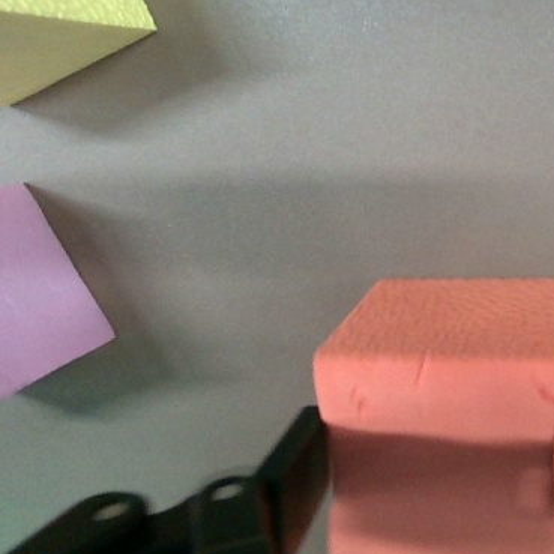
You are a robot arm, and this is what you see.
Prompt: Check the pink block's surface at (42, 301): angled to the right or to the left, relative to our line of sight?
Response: right

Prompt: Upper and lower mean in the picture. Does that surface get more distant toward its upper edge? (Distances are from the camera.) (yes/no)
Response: yes

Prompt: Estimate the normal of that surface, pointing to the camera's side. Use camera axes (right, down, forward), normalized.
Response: (0.78, -0.36, -0.51)

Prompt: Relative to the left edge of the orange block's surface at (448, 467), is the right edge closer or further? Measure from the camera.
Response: closer

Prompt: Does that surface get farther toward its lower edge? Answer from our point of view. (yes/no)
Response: yes

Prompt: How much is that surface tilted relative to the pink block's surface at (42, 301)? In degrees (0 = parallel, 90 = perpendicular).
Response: 90 degrees

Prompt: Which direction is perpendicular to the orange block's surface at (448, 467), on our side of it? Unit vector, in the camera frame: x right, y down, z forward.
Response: (-0.44, 0.27, -0.86)

